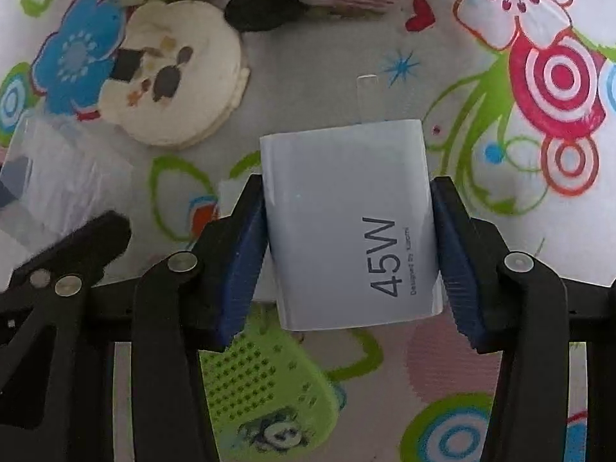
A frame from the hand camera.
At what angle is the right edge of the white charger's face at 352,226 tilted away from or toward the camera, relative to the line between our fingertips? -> Toward the camera by 4°.
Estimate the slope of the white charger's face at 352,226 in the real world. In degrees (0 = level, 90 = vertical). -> 3°.
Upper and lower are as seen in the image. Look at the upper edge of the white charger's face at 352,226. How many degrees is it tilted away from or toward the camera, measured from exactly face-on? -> Toward the camera by 5°.
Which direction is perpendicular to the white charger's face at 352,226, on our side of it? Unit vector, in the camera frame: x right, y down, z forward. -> x=-0.18, y=0.10, z=-0.98
